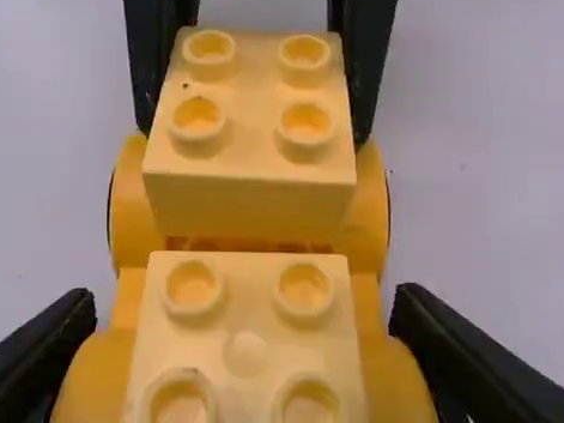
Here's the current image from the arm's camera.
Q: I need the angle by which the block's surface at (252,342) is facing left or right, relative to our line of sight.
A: 1° right.
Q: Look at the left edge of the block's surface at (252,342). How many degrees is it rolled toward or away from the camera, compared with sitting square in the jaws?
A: 1° toward.
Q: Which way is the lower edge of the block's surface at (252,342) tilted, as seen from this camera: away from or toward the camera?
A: Toward.
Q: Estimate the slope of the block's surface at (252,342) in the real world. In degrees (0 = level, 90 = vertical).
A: 4°.
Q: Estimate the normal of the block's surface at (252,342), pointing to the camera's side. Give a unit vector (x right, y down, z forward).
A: x=0.07, y=-0.48, z=-0.87
